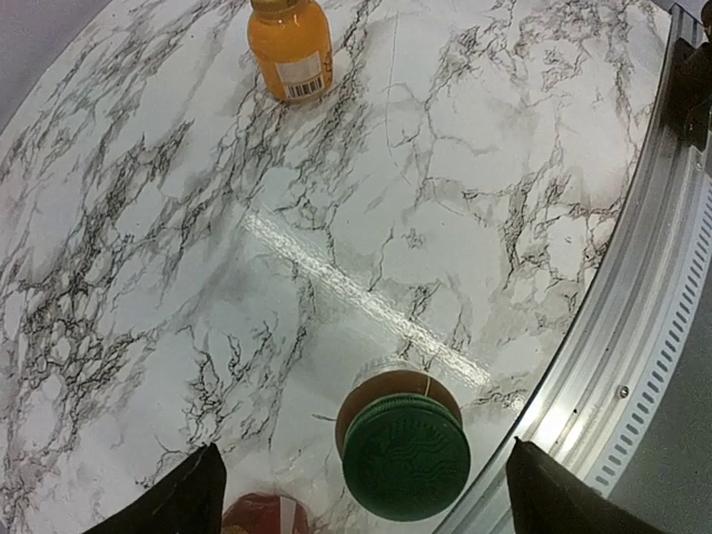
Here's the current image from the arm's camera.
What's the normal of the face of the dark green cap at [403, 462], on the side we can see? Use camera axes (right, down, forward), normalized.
x=0.01, y=-0.02, z=-1.00
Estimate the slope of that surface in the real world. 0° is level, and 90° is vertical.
10°
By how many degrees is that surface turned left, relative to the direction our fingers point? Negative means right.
-2
